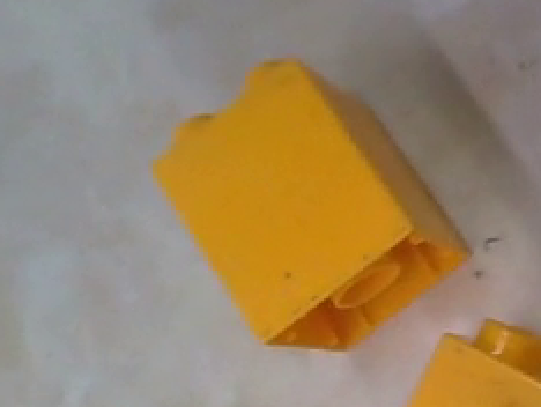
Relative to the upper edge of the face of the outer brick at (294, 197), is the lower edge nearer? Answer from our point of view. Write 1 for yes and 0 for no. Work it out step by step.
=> Normal (right, down, forward): (-0.47, -0.21, -0.86)
Result: 1
